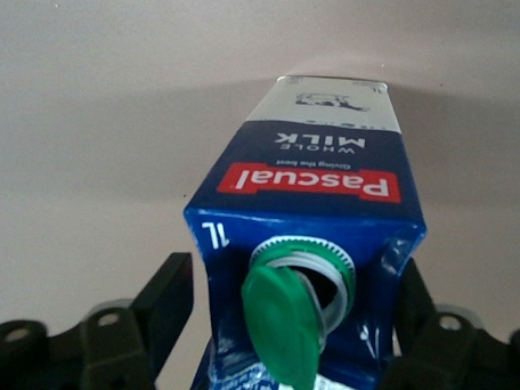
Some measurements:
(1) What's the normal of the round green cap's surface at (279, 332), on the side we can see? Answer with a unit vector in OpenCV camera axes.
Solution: (-0.66, 0.31, -0.69)
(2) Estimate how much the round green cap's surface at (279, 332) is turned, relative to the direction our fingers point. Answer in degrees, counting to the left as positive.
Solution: 34
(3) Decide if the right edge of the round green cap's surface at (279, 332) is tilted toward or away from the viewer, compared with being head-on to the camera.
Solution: Toward
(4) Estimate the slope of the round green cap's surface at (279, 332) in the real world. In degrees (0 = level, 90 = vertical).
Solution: 31°
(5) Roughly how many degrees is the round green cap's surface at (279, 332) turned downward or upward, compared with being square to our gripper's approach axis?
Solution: 7° down
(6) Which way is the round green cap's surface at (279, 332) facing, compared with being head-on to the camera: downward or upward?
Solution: Down
